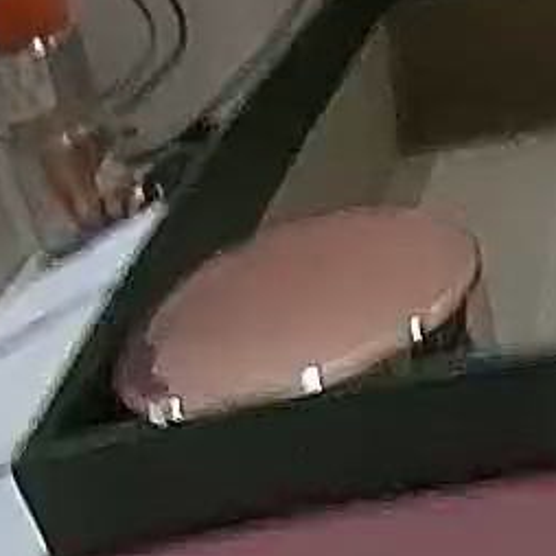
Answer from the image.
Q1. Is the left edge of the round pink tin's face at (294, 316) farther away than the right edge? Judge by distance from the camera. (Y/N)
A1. Y

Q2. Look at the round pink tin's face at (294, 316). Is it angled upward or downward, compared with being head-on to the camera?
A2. upward

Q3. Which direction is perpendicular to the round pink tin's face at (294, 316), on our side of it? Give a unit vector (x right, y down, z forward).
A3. (-0.30, -0.86, -0.42)

